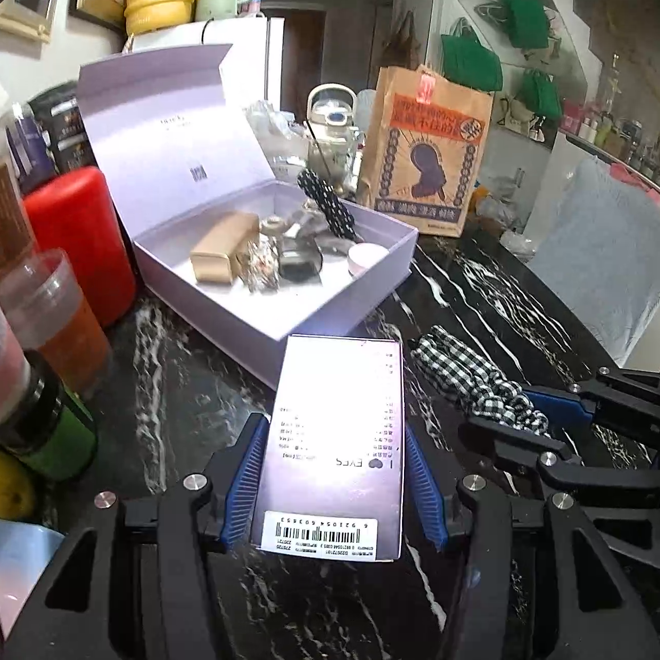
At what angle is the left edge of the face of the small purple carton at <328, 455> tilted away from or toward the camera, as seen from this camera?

Away by 2 degrees.

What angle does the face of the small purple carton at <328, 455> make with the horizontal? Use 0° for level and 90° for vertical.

9 degrees.

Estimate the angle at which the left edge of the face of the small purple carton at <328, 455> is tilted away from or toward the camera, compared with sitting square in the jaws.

Away by 2 degrees.

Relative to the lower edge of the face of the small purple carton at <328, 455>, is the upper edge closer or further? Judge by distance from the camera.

Further.

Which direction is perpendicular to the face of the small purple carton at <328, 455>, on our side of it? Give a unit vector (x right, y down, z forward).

(-0.02, -0.61, -0.79)

